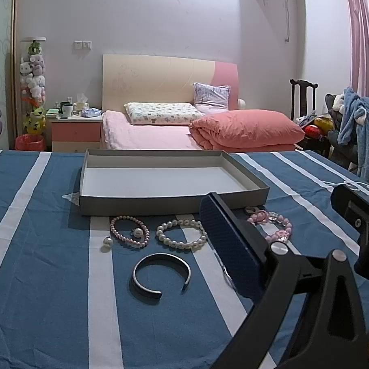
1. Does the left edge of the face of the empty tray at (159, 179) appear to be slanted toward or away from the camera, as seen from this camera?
toward
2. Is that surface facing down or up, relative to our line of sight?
up
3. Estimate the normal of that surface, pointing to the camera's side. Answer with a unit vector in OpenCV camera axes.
x=0.15, y=-0.88, z=-0.46
